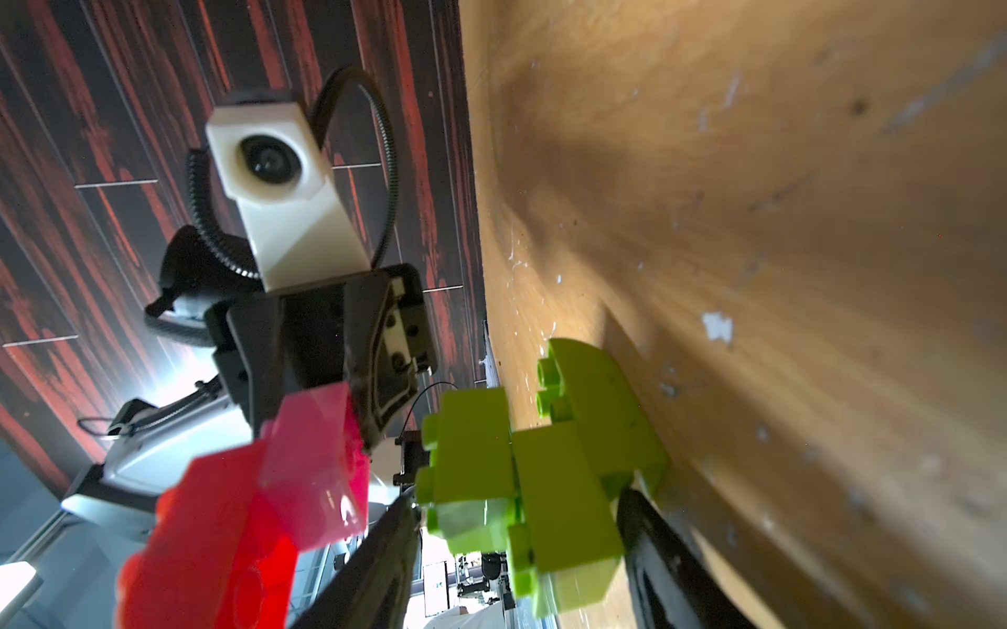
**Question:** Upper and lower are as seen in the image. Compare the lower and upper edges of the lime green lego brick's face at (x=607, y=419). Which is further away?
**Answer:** Upper

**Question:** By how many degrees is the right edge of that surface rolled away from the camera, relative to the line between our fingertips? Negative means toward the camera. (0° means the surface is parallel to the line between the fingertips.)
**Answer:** -7

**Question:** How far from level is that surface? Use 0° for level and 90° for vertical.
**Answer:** 84°

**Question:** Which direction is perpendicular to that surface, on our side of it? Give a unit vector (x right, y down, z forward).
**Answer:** x=-0.12, y=-0.75, z=-0.65

